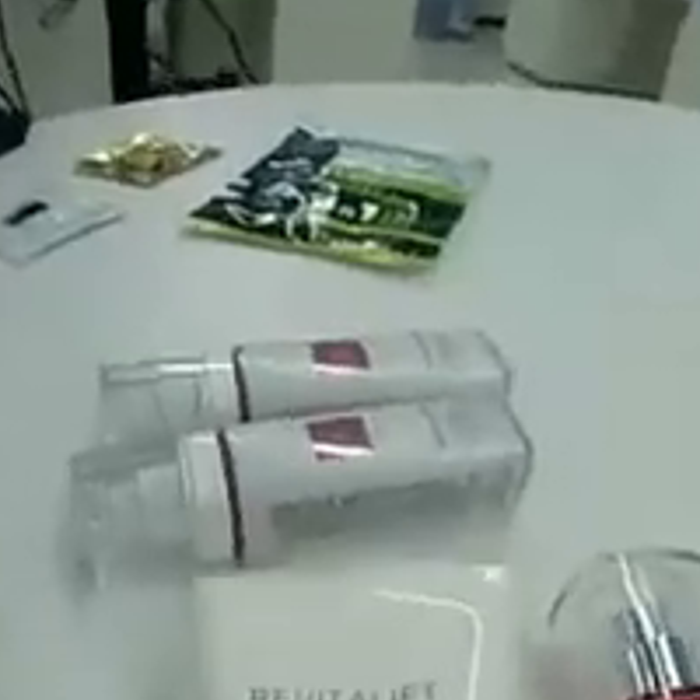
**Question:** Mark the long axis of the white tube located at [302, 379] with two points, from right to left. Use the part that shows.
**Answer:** [507, 358] and [99, 413]

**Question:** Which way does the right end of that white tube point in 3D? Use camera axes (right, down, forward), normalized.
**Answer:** (0.97, -0.11, 0.21)

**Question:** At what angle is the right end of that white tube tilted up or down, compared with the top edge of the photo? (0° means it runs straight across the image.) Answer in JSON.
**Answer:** {"direction": "up", "degrees": 8}

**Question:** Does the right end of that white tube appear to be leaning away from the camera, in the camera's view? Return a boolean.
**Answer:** True

